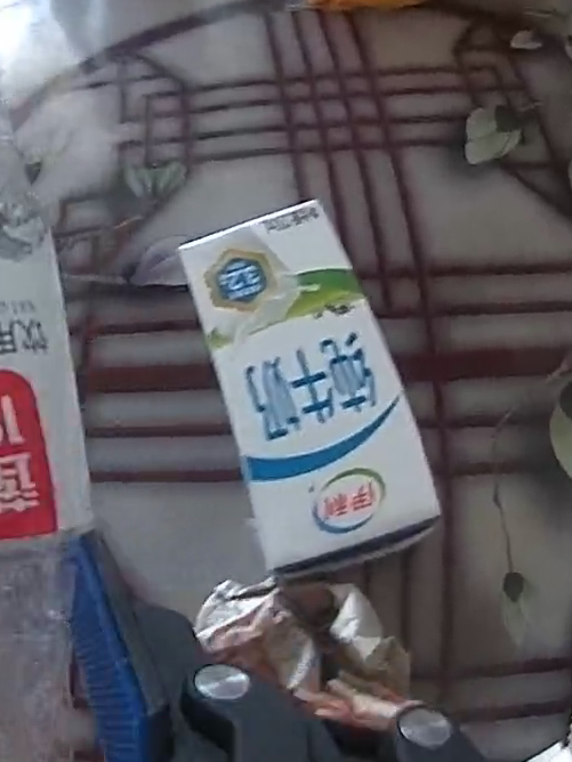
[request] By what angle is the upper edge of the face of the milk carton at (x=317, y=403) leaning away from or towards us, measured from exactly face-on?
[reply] 22° away from us
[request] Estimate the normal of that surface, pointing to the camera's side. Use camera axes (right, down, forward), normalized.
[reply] x=-0.05, y=-0.40, z=-0.92
